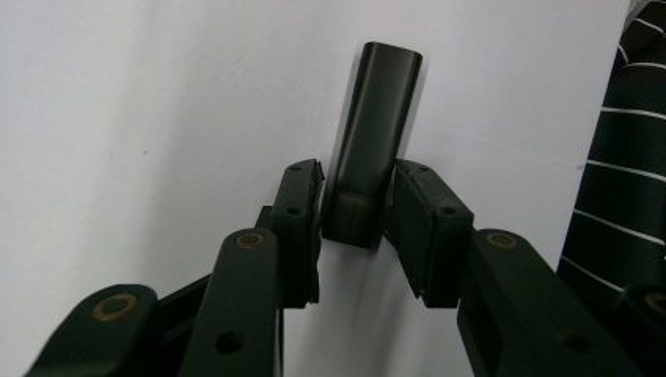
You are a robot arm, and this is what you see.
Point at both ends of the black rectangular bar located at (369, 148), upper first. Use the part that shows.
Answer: (393, 46) and (347, 243)
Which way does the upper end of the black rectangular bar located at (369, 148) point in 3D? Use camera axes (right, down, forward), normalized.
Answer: (0.22, -0.97, -0.09)
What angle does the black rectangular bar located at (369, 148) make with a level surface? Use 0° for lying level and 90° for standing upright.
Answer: 4 degrees
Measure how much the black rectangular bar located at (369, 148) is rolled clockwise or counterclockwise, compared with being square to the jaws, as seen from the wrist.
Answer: CW by 13 degrees
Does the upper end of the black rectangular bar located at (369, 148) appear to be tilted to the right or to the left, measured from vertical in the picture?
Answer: right
